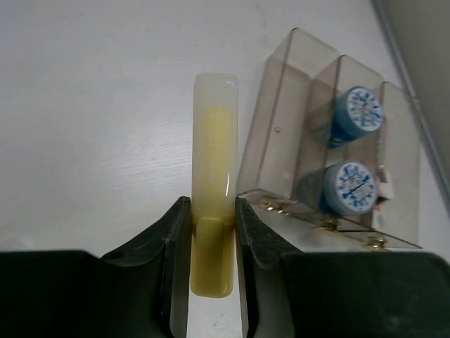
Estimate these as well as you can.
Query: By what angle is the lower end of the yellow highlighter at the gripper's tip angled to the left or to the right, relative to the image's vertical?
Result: 1 deg to the left
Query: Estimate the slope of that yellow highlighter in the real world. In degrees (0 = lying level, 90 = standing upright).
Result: 10 deg
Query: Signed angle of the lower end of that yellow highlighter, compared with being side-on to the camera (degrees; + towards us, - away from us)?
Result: 1
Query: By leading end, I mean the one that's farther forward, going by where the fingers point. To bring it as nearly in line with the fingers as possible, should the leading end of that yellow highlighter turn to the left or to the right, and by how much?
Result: turn it 1 deg to the left
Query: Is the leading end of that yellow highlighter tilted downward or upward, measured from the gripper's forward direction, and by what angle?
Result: 36 deg upward
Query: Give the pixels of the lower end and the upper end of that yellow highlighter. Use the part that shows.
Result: (212, 297) and (215, 73)
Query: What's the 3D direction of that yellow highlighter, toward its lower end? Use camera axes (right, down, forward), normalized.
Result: x=-0.01, y=1.00, z=-0.06
